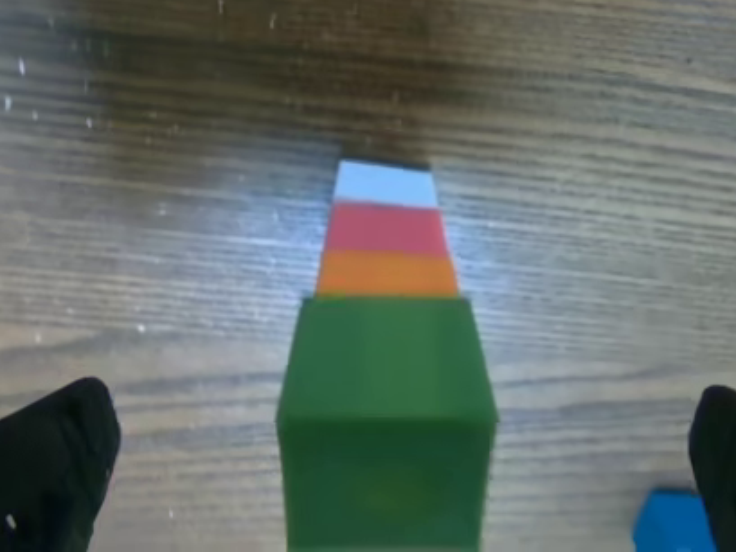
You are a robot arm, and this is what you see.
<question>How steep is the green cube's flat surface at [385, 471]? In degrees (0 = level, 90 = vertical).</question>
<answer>5 degrees</answer>
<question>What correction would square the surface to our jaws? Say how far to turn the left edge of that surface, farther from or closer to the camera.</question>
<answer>Turn it farther from the camera by 3 degrees</answer>
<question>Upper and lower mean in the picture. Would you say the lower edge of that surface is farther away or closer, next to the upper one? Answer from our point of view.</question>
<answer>Farther away</answer>
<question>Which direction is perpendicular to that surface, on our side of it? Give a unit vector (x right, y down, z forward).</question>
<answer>x=-0.02, y=0.40, z=-0.91</answer>
